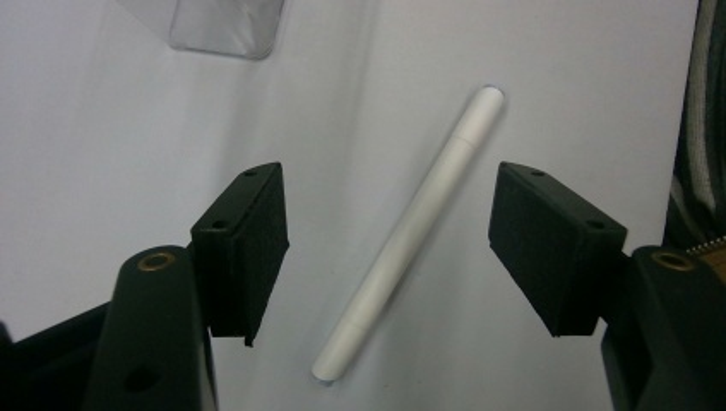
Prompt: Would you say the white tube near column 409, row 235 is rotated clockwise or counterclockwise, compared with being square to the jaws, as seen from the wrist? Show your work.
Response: Ends: upper column 495, row 88; lower column 321, row 382
Axis, lower to upper (right, down, forward): x=0.50, y=-0.86, z=-0.03
Fingers: x=0.00, y=-0.30, z=0.95
Result: Clockwise.

